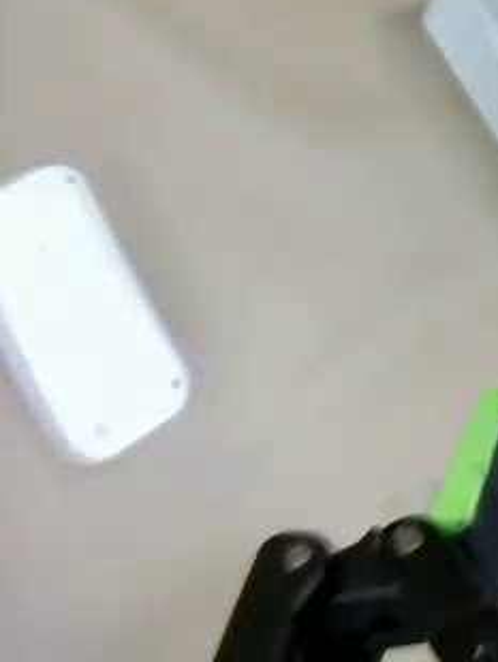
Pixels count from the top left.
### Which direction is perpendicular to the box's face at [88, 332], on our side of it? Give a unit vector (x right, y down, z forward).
(0.14, -0.20, -0.97)

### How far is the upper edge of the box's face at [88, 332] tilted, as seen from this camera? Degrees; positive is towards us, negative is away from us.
-11

